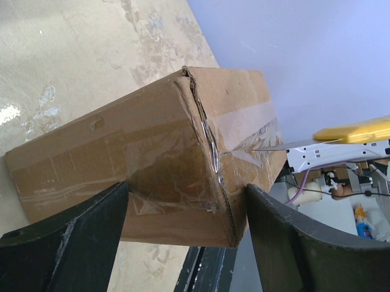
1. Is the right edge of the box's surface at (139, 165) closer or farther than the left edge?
Closer
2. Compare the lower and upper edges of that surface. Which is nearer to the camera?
Upper
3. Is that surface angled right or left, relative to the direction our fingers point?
Left
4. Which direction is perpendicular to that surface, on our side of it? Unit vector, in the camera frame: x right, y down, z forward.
[-0.52, 0.23, -0.82]
